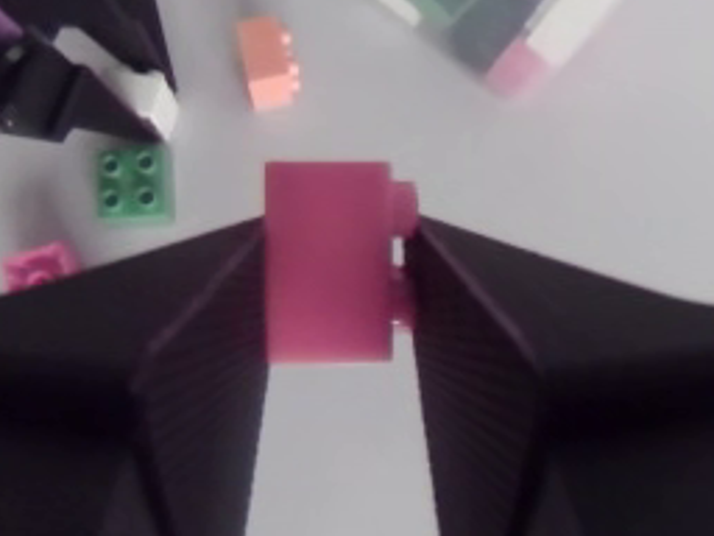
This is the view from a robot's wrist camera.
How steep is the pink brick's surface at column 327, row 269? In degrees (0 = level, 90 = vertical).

15°

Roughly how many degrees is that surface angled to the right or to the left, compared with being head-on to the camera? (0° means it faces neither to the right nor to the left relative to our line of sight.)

3° left

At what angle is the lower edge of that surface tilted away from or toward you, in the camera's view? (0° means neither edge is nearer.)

6° away

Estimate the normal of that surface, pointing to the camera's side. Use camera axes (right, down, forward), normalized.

(0.00, 0.10, -0.99)

